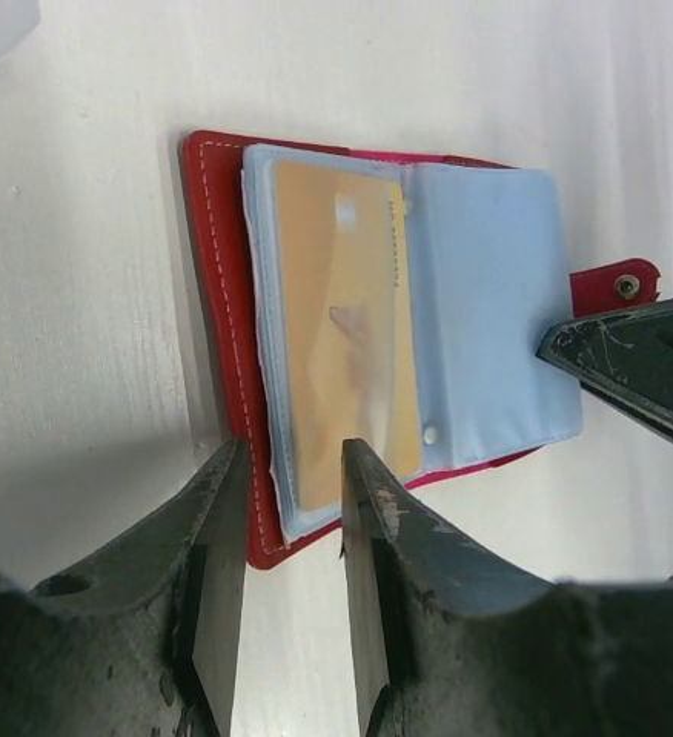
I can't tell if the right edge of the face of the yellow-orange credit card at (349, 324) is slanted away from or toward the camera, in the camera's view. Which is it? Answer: away from the camera
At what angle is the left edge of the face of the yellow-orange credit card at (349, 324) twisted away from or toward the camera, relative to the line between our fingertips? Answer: toward the camera by 42 degrees
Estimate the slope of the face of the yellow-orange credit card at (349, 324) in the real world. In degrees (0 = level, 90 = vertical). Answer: 2 degrees
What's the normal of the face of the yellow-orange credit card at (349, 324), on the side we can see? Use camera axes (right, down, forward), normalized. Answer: x=0.71, y=-0.01, z=-0.71
